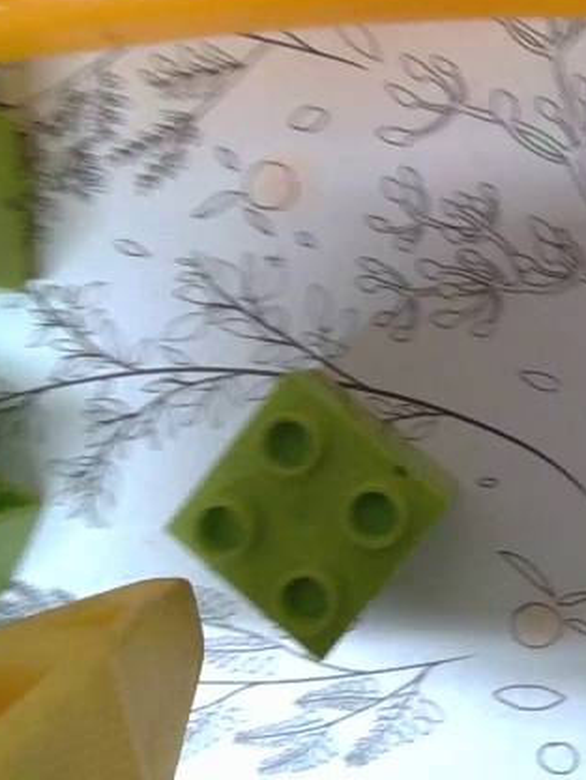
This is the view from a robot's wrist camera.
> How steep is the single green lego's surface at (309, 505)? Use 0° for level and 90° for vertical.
2°
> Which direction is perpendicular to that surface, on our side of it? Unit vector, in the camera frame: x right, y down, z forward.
(-0.23, 0.03, -0.97)
